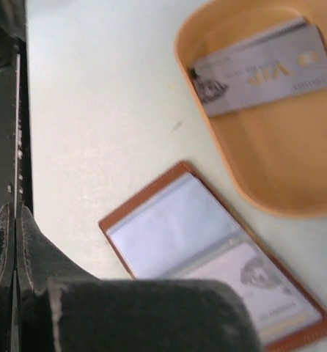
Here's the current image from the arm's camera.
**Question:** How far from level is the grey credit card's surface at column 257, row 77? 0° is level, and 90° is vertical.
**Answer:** 1 deg.

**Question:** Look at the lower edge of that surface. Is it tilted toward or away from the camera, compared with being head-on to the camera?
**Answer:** Toward the camera.

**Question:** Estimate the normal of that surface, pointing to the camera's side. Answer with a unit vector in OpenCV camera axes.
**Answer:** x=-0.18, y=-0.21, z=-0.96

